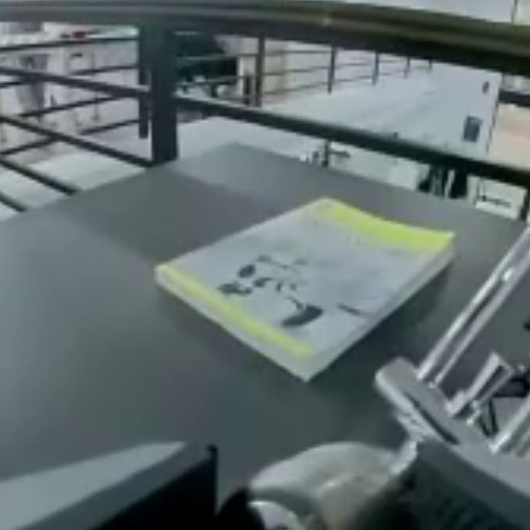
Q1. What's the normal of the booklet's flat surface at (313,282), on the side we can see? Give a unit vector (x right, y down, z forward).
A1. [0.06, -0.83, -0.56]

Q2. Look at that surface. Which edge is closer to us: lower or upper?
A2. the lower edge

